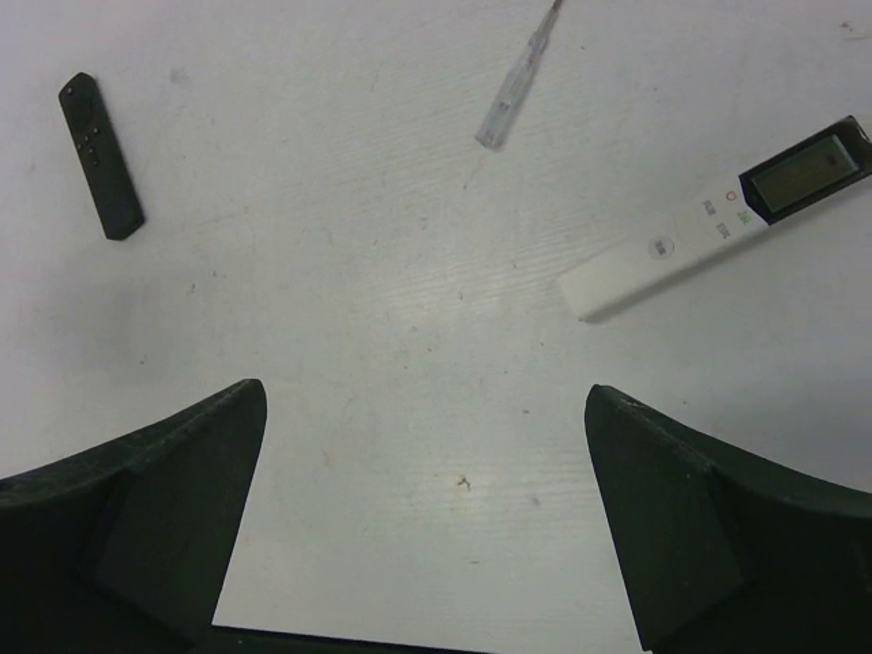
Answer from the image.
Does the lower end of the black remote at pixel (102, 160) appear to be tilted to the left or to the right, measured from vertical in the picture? right
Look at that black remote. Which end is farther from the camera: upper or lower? upper
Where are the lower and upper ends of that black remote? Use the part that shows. (128, 239) and (71, 73)
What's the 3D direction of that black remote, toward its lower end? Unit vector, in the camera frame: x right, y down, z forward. x=0.39, y=0.91, z=-0.14
